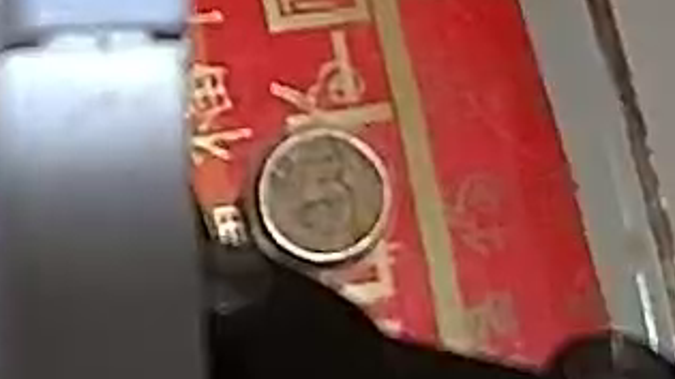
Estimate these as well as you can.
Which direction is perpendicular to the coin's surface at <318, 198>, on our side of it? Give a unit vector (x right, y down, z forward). [0.30, -0.29, -0.91]
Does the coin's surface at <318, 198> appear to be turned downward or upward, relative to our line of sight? upward
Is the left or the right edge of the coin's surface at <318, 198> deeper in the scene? the right edge
